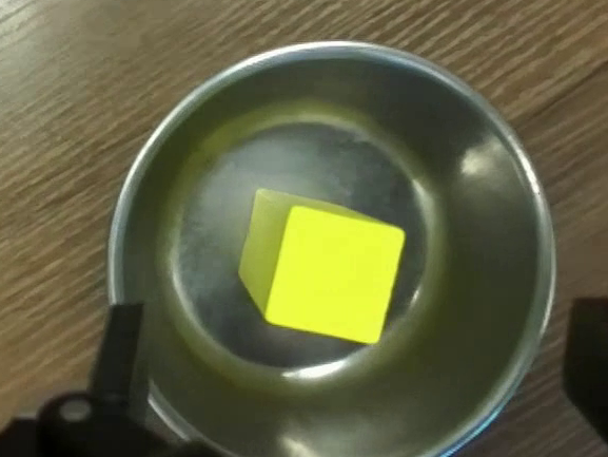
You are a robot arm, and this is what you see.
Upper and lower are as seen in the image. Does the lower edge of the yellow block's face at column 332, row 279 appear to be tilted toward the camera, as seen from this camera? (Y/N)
N

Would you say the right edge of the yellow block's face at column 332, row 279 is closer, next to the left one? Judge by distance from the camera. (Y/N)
N

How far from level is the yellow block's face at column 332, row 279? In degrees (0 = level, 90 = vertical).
2°

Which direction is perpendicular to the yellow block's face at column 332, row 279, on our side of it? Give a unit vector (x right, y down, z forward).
[0.18, 0.17, -0.97]

